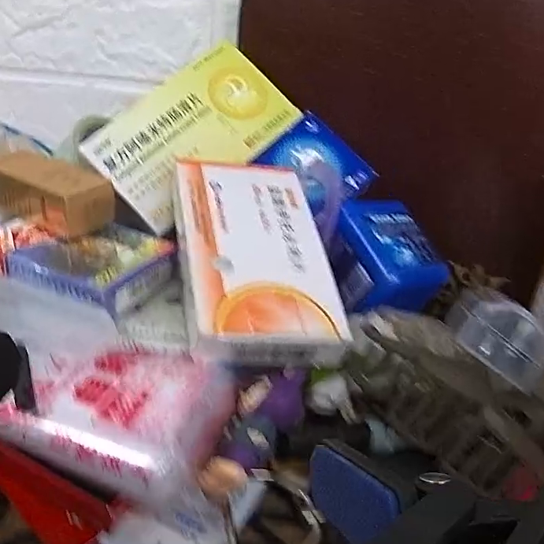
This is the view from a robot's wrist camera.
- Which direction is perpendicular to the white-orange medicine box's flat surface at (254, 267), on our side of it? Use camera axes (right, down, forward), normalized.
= [0.25, -0.68, -0.69]
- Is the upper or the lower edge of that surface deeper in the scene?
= the upper edge
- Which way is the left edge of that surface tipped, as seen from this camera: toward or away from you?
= toward me
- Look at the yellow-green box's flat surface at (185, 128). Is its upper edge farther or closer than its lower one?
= farther
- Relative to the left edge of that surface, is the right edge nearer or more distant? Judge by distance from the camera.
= more distant
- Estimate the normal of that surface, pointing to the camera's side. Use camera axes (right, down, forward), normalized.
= [0.33, -0.20, -0.92]
